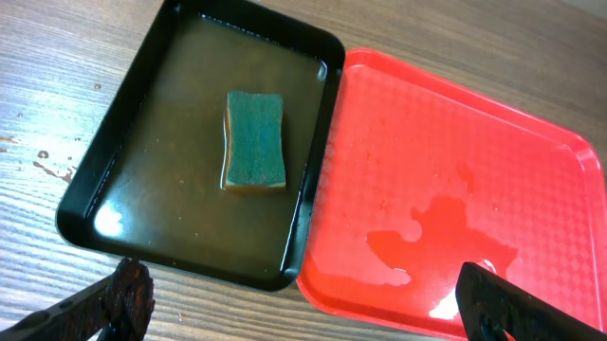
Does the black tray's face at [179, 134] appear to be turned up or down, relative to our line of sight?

Up

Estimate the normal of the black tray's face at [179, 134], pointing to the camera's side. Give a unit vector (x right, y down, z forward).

[0.27, -0.29, -0.92]

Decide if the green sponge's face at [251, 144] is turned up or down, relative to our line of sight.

Up

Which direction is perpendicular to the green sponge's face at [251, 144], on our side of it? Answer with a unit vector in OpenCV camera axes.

[0.25, -0.28, -0.93]

